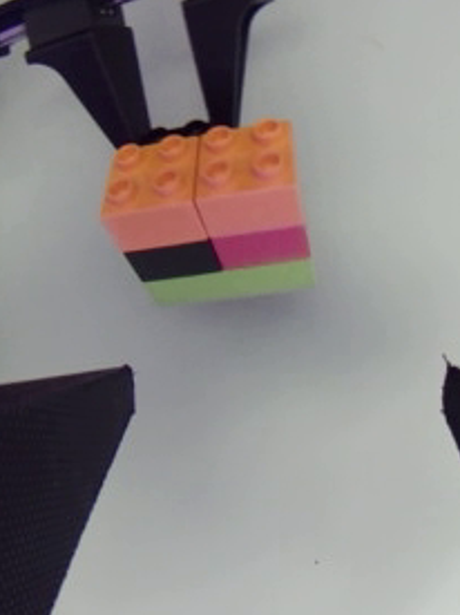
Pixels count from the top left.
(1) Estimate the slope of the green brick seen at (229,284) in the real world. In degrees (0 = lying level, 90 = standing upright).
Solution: 1°
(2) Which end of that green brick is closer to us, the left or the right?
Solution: The right end
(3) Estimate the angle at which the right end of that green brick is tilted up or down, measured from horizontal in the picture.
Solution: 7° up
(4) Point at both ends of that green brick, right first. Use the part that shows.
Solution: (312,273) and (147,294)
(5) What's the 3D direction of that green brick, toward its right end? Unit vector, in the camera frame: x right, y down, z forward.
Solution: [0.96, -0.12, -0.26]
